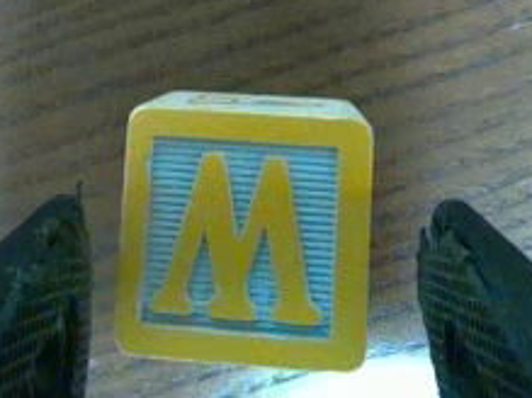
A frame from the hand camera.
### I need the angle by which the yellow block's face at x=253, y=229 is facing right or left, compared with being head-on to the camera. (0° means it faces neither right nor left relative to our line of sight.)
Left by 7 degrees

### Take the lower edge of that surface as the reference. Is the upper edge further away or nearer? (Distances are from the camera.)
Nearer

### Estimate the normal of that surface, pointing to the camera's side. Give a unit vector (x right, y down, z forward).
x=-0.10, y=0.13, z=-0.99

